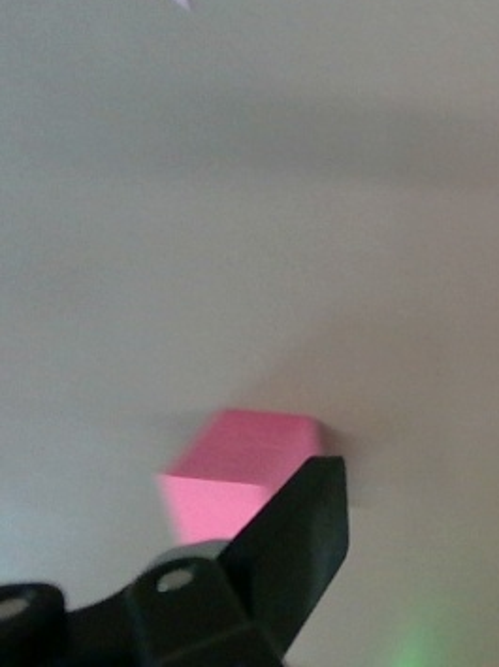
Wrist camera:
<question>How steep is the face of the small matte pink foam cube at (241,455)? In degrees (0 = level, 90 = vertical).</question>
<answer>89 deg</answer>
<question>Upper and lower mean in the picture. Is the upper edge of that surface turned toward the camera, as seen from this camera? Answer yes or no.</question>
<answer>No</answer>
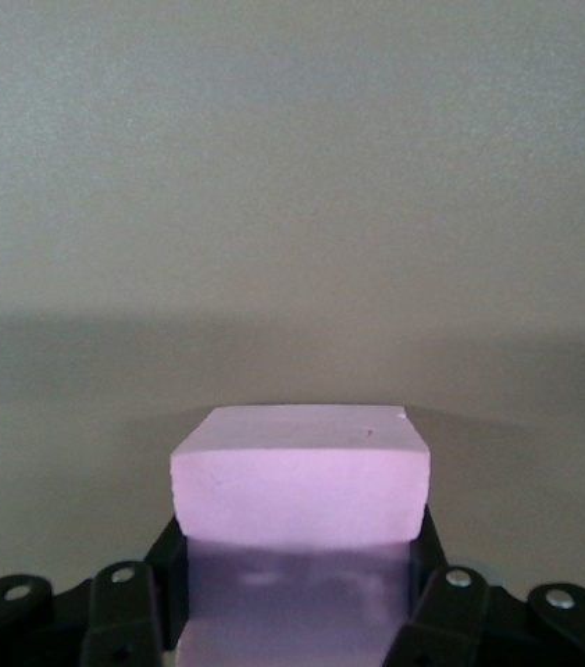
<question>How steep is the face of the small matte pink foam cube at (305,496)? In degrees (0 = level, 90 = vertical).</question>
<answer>6 deg</answer>
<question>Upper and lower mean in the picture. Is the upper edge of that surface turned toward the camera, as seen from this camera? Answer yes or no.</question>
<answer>Yes</answer>
